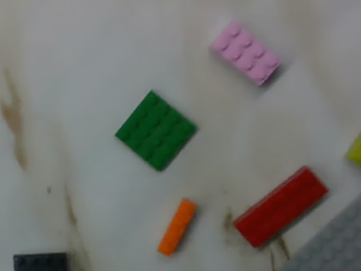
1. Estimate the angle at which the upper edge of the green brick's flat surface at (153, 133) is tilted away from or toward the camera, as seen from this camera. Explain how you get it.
Normal (right, down, forward): (0.03, 0.04, -1.00)
Result: toward by 2°
